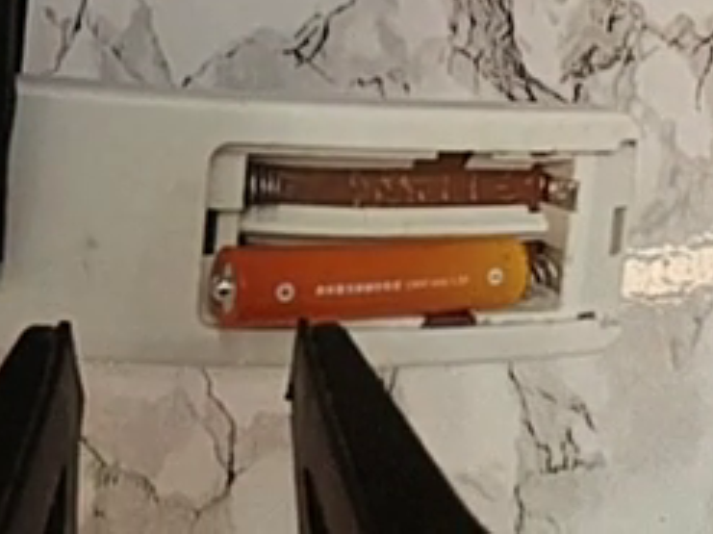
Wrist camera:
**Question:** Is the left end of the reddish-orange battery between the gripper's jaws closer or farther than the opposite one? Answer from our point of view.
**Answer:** closer

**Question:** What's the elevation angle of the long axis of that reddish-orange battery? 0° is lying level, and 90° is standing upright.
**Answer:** 34°

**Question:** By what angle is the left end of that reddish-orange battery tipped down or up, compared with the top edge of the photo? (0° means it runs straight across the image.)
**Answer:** down by 4°

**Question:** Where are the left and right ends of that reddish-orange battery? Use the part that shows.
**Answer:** column 209, row 289 and column 529, row 268

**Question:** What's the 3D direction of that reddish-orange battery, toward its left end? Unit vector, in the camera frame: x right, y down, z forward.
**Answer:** (-0.93, 0.04, -0.38)

